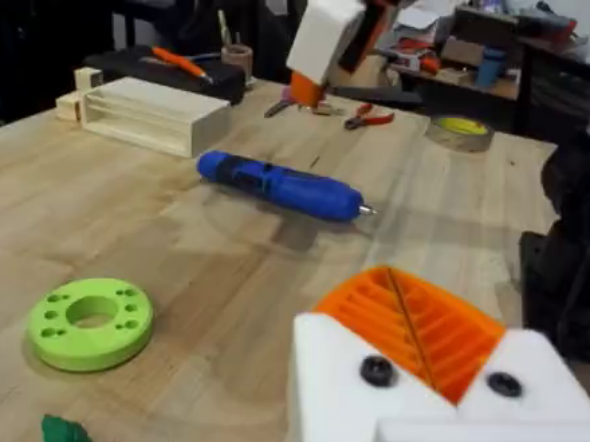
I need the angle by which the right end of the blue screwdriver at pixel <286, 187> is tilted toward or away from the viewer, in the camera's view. toward by 22°
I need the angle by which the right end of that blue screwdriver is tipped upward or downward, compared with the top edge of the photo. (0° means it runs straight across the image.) down by 17°
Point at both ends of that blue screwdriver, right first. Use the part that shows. <374, 214> and <198, 159>
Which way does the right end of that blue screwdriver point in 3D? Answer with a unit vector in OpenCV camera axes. (0.89, 0.30, -0.33)
